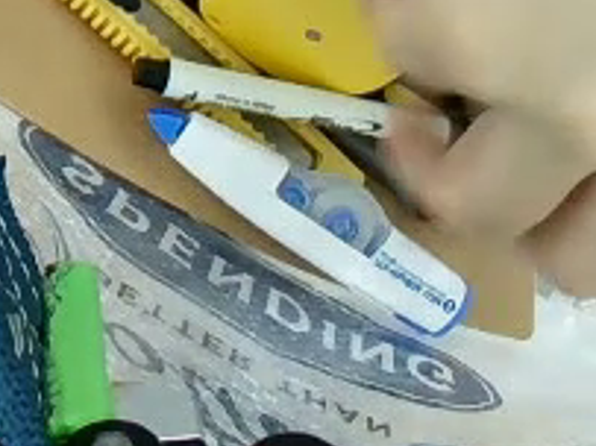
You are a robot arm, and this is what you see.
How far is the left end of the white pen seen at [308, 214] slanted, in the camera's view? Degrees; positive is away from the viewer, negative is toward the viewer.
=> -18
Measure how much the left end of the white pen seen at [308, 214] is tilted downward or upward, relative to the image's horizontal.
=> 33° up
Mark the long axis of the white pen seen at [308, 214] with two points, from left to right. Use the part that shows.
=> [151, 112] and [466, 318]
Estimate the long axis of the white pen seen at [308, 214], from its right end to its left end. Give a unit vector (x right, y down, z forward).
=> [-0.80, -0.52, -0.30]
